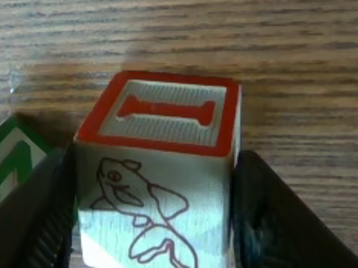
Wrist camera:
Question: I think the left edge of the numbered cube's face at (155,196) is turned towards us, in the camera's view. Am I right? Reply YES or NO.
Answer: NO

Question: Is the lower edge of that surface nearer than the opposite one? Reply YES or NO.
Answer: NO

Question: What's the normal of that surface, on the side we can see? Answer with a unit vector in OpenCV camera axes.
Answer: (-0.13, 0.52, -0.85)

